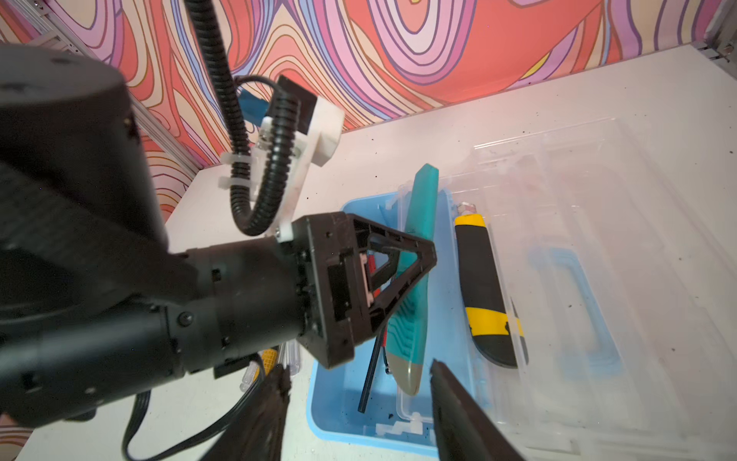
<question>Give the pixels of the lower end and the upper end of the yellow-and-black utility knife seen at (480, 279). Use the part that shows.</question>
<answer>(497, 368) and (465, 202)</answer>
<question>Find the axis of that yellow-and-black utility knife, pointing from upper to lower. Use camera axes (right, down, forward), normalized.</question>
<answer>(-0.08, 0.78, -0.63)</answer>
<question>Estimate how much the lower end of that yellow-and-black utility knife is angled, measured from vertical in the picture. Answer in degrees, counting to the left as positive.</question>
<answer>-11</answer>
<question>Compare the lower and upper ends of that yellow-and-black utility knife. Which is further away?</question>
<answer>The upper end.</answer>
